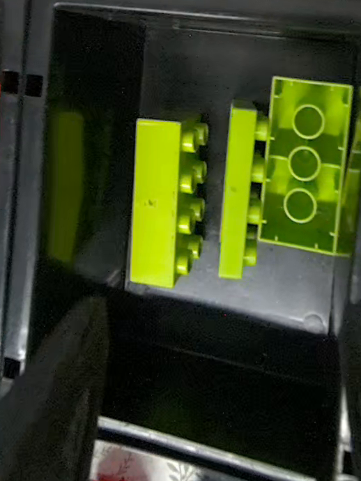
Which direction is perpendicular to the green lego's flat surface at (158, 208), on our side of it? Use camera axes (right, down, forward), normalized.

(-0.30, 0.32, -0.90)

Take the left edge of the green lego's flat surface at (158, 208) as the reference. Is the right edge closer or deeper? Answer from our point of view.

Closer

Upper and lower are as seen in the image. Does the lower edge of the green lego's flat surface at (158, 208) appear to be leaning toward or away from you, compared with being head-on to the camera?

Away from me

